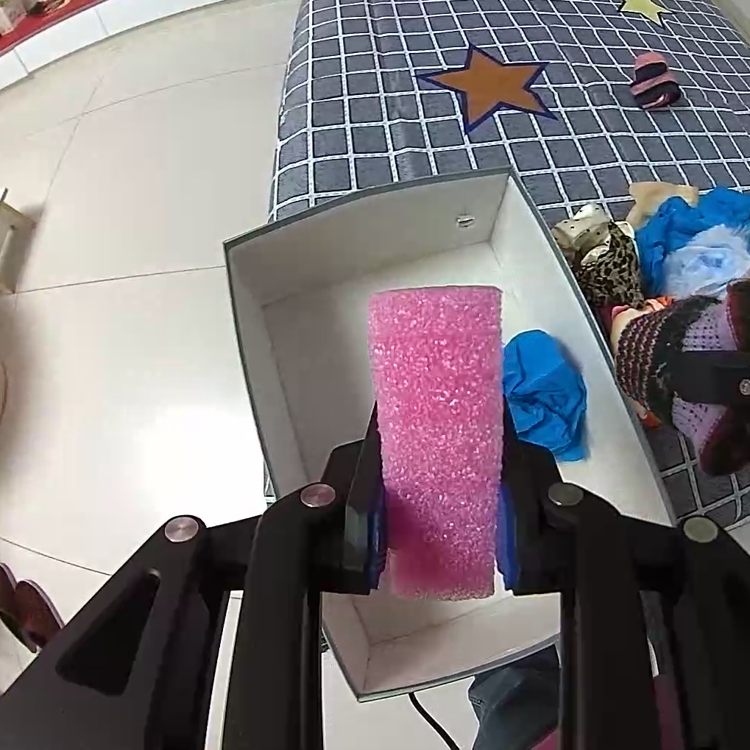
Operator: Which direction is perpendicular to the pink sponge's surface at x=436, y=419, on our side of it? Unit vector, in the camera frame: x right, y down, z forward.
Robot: x=-0.14, y=0.21, z=-0.97
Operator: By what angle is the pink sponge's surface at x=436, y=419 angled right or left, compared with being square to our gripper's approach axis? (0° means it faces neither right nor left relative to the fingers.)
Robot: 1° left
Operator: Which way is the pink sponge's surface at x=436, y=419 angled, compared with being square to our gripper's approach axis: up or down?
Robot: up
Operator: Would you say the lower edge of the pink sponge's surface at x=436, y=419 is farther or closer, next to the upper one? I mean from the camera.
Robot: farther
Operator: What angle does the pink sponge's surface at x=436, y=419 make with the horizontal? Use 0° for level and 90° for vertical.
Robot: 25°
